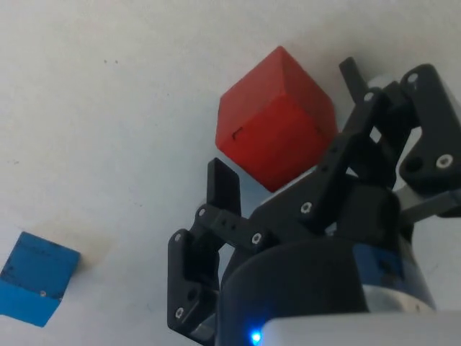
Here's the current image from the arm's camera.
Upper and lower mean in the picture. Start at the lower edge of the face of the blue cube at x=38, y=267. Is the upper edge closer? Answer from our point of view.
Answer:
no
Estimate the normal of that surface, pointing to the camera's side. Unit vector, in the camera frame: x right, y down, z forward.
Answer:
(0.52, -0.64, -0.56)
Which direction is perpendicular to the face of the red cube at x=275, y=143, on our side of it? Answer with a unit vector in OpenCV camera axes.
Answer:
(-0.07, 0.63, -0.77)
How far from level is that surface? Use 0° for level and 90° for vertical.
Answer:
2 degrees
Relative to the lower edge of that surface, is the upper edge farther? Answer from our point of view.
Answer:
no
